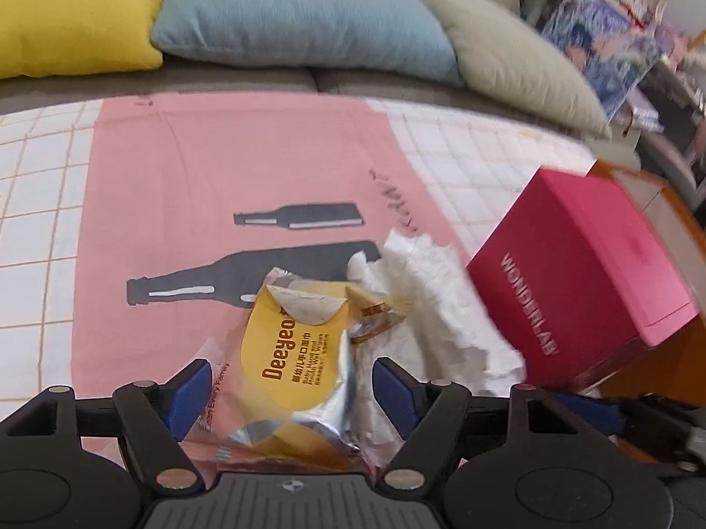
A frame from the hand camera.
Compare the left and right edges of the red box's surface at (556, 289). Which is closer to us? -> right
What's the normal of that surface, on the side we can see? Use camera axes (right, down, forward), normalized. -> (-0.90, 0.07, -0.42)
